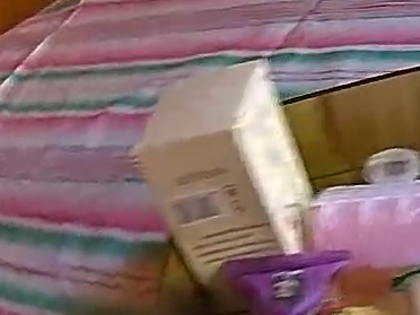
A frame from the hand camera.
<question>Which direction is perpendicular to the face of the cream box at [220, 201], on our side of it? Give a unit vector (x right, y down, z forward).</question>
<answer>[-0.20, 0.57, -0.80]</answer>
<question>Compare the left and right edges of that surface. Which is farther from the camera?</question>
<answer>Left.</answer>
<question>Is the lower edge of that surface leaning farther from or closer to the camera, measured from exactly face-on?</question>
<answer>Farther.</answer>
